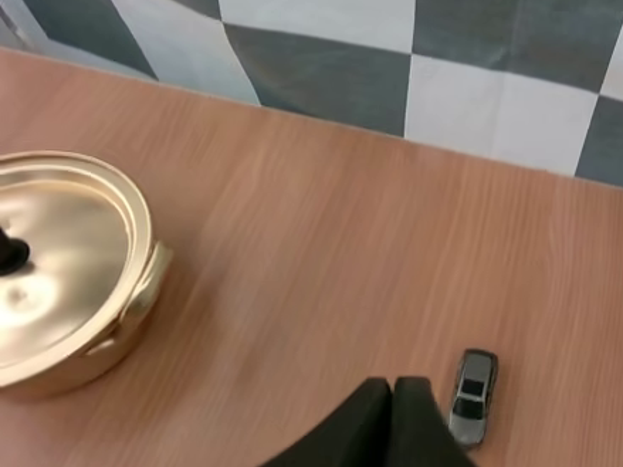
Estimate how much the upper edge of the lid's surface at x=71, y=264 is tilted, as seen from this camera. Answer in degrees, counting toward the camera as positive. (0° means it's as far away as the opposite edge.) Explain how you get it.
Normal (right, down, forward): x=-0.08, y=-0.60, z=-0.80
Result: -37
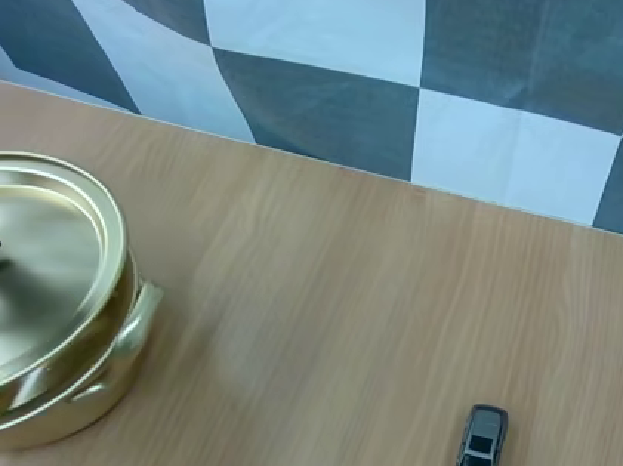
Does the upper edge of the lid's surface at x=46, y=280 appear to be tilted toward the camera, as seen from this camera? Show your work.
Normal (right, down, forward): x=-0.12, y=-0.64, z=-0.76
Result: no
